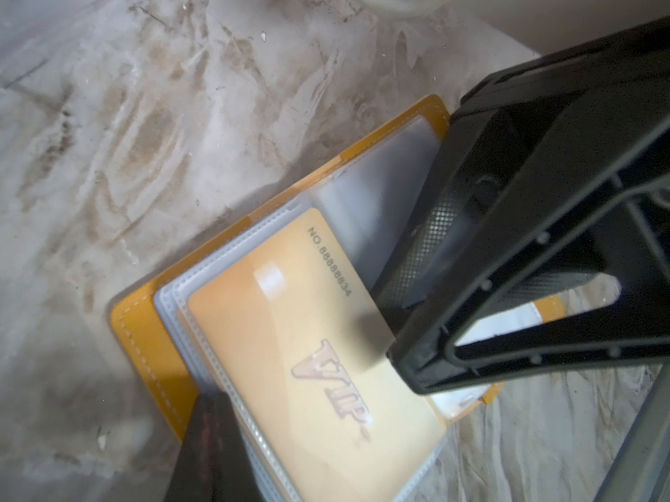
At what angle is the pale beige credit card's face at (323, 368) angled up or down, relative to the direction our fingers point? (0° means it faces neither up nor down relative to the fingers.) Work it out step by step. Normal (right, down, forward): (0.56, -0.12, -0.82)
Fingers: (-0.33, -0.49, 0.81)
Result: up by 37°
